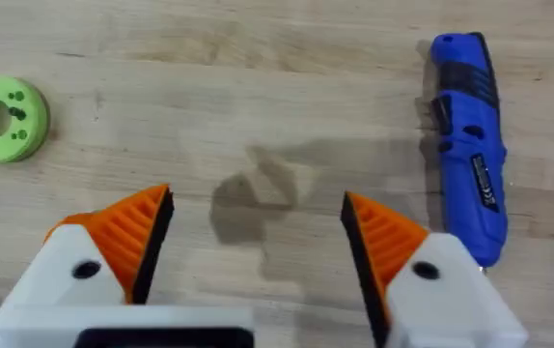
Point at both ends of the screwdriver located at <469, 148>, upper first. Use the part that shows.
<461, 29> and <477, 266>
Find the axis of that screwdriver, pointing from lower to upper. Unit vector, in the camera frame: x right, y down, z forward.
[-0.04, -1.00, 0.03]
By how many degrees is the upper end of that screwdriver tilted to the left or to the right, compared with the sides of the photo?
left by 4°
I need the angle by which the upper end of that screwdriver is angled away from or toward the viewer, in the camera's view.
away by 4°
